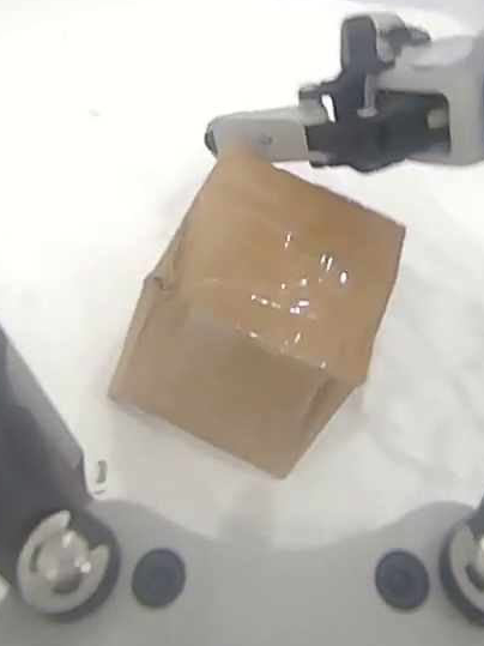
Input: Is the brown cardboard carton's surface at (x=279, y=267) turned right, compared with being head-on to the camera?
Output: Yes
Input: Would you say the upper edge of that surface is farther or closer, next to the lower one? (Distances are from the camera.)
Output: Farther
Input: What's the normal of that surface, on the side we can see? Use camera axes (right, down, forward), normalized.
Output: x=0.26, y=-0.43, z=-0.86
